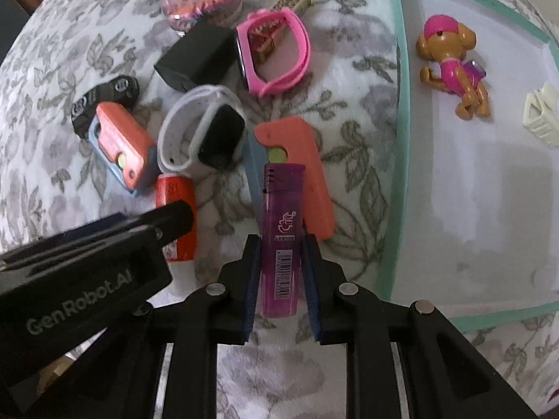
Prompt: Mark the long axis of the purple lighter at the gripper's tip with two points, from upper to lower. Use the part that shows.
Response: (283,163) and (279,317)

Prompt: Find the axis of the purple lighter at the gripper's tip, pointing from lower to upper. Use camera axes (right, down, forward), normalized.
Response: [0.03, -1.00, -0.09]

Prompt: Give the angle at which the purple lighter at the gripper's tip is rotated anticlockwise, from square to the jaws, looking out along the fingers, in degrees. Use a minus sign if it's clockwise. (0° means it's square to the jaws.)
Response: -1

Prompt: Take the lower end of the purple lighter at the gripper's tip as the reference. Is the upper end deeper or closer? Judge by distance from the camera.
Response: Closer.

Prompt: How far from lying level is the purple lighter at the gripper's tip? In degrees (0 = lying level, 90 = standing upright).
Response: 8°.

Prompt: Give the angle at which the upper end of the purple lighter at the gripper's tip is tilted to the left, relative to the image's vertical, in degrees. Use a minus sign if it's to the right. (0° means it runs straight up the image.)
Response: -2

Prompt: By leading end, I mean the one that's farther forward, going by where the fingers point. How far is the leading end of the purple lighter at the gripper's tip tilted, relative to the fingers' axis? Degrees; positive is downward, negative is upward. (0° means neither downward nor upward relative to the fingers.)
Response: -73

